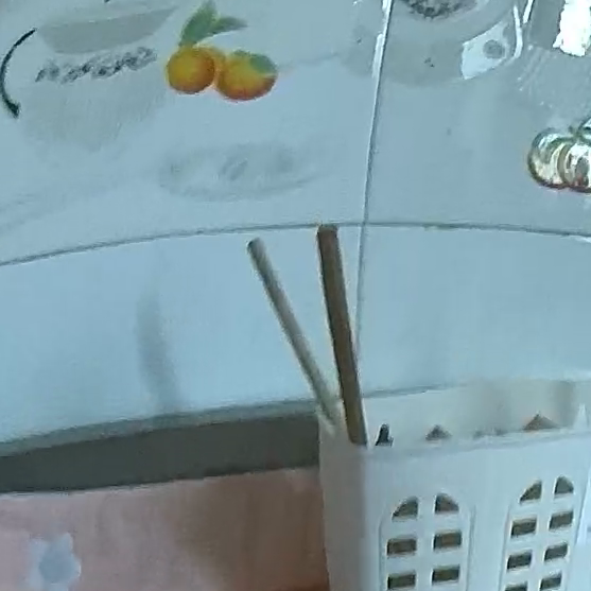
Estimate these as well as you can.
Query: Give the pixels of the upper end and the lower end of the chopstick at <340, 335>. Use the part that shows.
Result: <326, 224> and <359, 446>
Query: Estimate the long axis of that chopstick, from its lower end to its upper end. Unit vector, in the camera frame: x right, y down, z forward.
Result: [-0.18, -0.85, -0.49]
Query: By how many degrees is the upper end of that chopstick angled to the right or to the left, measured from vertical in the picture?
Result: 8° left
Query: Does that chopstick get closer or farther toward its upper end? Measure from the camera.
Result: Closer
